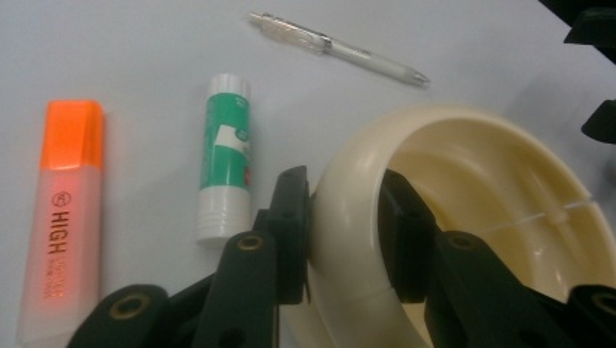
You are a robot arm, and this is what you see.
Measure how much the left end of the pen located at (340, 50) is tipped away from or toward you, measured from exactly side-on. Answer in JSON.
{"direction": "toward", "degrees": 8}
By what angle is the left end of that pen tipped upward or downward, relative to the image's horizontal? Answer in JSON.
{"direction": "up", "degrees": 20}
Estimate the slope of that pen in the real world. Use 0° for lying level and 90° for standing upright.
0 degrees
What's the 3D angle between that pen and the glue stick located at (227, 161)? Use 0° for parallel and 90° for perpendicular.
76 degrees
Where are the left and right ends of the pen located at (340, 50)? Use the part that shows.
(249, 18) and (429, 82)
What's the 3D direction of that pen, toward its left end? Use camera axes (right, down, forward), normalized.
x=-0.95, y=-0.28, z=-0.14
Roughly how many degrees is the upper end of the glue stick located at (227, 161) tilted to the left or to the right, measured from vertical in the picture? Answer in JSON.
{"direction": "right", "degrees": 3}
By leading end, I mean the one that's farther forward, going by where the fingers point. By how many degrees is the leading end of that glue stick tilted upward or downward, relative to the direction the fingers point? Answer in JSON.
{"direction": "up", "degrees": 49}
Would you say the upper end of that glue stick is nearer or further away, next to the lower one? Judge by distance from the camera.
Further away
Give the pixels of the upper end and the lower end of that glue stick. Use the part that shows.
(232, 74) and (222, 247)
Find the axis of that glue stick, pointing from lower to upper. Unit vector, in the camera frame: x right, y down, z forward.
x=-0.05, y=-0.92, z=0.40
